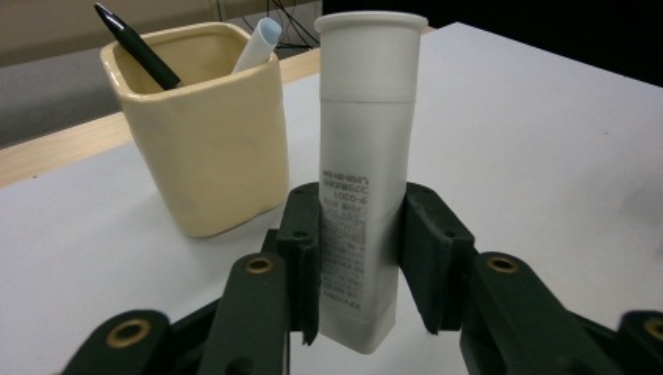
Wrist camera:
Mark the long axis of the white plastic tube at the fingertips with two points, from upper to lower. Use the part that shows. <370, 11> and <357, 353>
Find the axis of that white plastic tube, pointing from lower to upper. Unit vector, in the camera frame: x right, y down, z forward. (0.01, -0.97, -0.26)
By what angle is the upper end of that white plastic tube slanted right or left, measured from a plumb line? 6° left
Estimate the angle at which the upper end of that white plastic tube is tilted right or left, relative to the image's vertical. 2° right
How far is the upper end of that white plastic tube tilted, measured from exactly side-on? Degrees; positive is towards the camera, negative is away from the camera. 18
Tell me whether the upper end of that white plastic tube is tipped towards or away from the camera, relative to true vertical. away
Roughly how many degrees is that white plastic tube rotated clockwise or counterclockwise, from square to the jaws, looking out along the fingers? 1° clockwise
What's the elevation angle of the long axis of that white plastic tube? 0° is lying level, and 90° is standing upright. 60°
